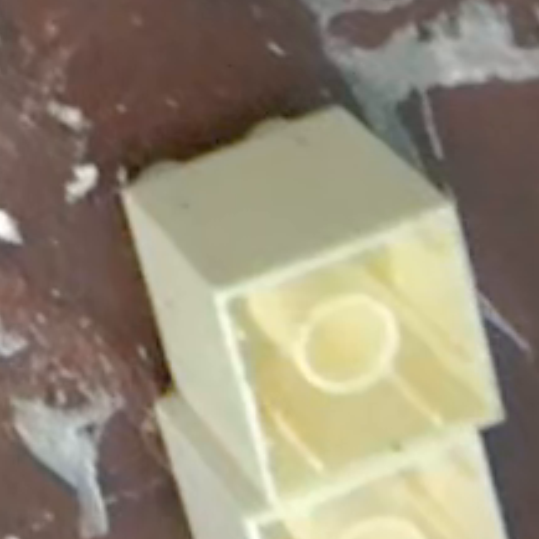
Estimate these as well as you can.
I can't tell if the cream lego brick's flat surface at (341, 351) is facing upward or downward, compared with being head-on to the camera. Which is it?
down
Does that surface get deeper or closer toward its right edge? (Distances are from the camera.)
deeper
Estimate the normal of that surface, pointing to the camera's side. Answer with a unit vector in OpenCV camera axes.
(0.51, 0.55, -0.66)
